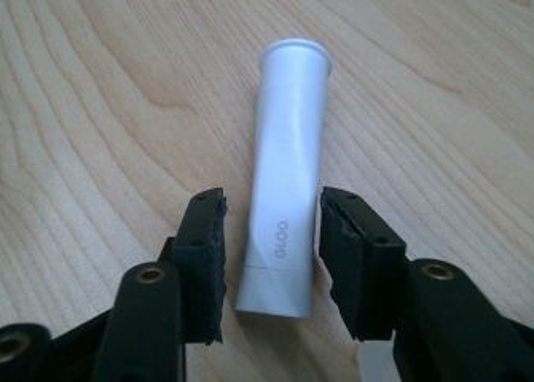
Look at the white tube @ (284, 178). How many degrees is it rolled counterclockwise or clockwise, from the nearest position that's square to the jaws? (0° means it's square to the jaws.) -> 8 degrees clockwise
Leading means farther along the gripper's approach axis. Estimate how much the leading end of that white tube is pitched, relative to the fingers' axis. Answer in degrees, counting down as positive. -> -54
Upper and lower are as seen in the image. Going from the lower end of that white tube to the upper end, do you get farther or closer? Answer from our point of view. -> farther
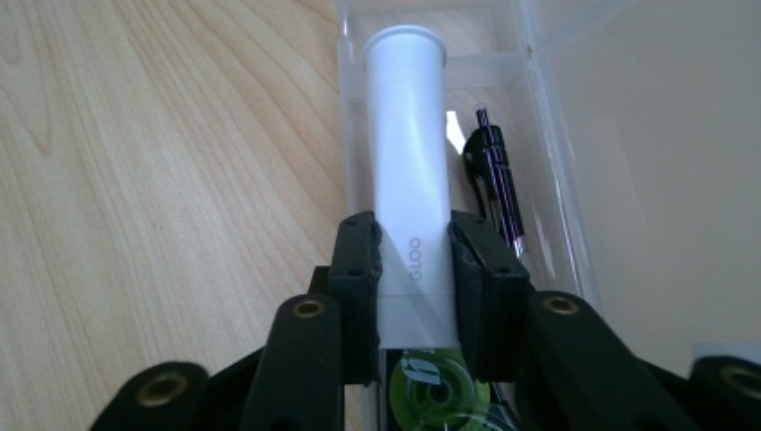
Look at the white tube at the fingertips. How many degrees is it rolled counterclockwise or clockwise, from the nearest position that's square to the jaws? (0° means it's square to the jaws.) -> 1 degree counterclockwise
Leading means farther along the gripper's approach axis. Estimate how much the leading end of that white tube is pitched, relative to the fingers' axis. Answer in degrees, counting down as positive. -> -57
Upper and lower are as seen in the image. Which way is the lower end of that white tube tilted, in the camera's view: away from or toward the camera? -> toward
